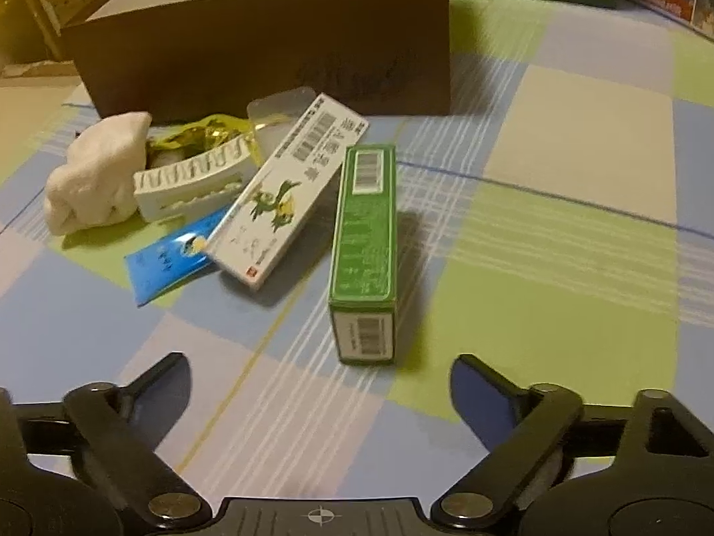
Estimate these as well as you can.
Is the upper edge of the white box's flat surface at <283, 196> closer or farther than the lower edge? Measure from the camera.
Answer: Farther
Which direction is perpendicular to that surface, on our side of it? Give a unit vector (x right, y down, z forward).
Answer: [0.11, -0.22, -0.97]
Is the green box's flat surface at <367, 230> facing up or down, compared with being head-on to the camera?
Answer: Up
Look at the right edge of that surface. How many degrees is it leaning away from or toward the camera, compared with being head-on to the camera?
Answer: Toward by 7 degrees
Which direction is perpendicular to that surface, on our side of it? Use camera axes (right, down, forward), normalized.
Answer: [-0.10, -0.64, -0.76]
